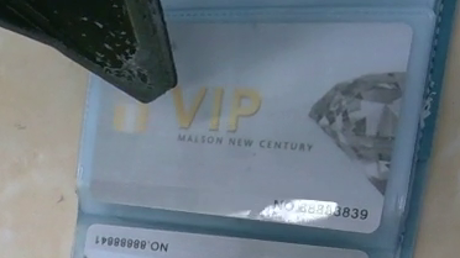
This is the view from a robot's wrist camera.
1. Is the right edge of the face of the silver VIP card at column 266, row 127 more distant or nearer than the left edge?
Nearer.
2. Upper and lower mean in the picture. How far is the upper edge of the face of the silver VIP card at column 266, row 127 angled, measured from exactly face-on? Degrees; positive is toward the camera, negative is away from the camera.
-11
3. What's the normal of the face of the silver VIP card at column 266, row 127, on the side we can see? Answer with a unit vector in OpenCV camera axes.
x=-0.21, y=-0.19, z=-0.96
